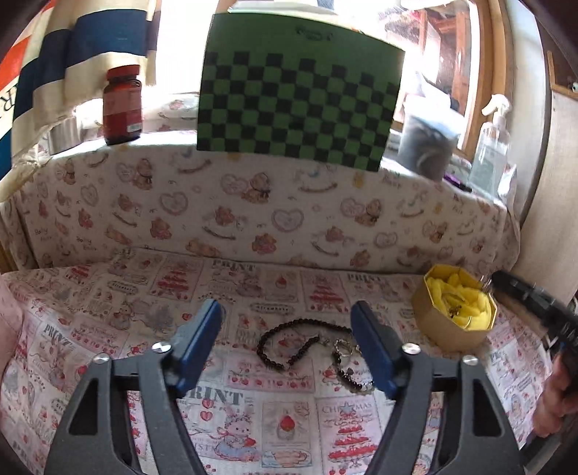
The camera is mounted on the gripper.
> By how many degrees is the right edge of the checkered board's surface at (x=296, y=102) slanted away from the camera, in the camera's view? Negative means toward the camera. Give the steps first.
Normal (right, down, forward): [0.07, 0.60, -0.80]
Result: 6
